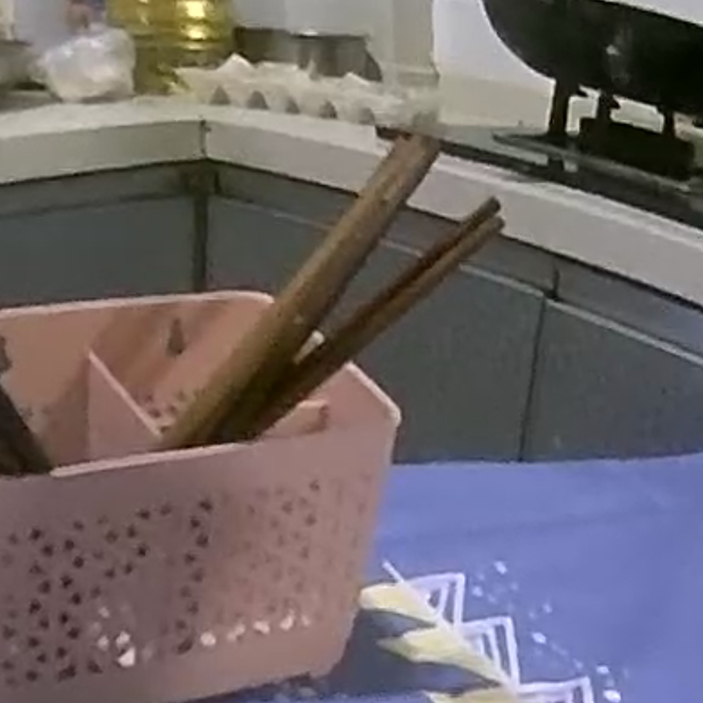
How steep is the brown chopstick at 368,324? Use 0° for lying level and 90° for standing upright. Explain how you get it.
Ends: left 231,441; right 501,207
Axis, right to left (right, down, forward): [-0.77, 0.64, 0.05]
Up: [0.16, -0.93, -0.32]
Result: 47°.
